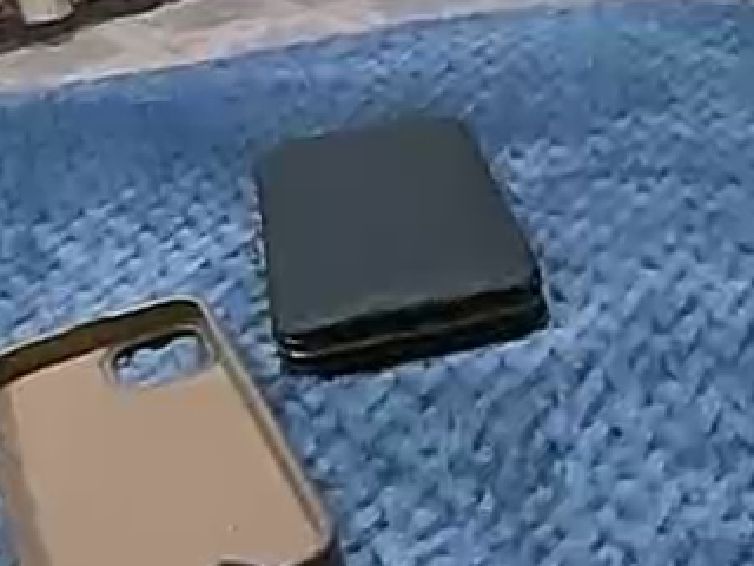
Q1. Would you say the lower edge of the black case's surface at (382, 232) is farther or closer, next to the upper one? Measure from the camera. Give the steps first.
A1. Normal (right, down, forward): (-0.17, -0.88, -0.44)
Result: closer

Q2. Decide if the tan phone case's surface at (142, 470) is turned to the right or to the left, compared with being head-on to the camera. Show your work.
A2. Normal (right, down, forward): (-0.14, -0.90, -0.42)
Result: to the left

